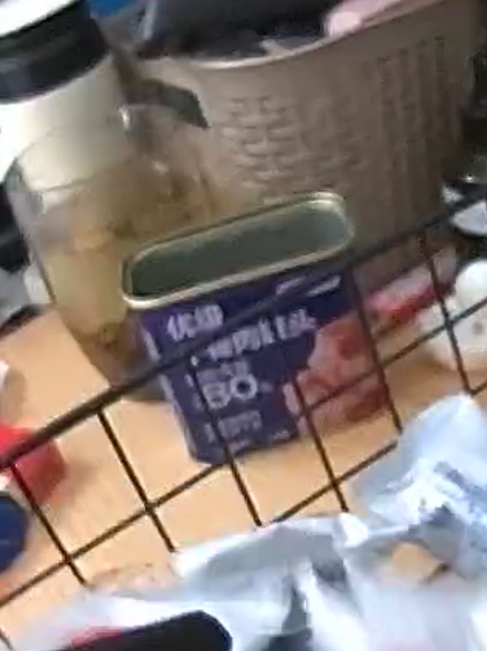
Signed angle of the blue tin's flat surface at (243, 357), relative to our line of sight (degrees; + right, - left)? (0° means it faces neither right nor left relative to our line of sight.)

7

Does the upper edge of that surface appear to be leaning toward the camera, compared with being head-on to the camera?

Yes

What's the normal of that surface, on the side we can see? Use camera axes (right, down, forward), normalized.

x=0.11, y=0.53, z=-0.84

